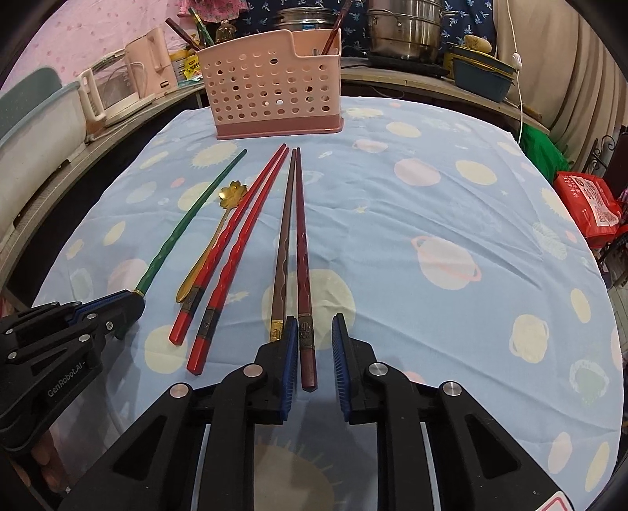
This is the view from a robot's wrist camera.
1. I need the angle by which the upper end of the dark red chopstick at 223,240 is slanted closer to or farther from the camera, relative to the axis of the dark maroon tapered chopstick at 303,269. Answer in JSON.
{"direction": "closer", "degrees": 8}
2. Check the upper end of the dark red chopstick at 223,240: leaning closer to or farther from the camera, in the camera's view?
Farther
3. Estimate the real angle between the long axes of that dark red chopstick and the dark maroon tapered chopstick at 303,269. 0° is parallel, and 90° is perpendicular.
15°
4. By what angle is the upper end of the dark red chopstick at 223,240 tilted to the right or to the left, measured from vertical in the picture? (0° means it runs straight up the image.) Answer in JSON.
{"direction": "right", "degrees": 29}
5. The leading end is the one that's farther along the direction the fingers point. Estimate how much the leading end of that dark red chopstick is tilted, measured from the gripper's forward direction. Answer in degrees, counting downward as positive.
-38
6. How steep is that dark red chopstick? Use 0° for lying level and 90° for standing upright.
0°
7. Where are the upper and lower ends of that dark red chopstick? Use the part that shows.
285,144 and 173,344
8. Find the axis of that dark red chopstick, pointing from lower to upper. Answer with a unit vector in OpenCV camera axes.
(0.20, -0.76, 0.62)
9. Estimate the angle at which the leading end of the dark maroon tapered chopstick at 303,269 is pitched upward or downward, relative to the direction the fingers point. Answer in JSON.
{"direction": "up", "degrees": 37}
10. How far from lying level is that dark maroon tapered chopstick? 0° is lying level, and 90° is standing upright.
0°
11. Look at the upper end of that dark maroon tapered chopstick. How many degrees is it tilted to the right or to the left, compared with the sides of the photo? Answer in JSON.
{"direction": "left", "degrees": 3}
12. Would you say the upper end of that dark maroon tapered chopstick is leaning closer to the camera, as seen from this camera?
No
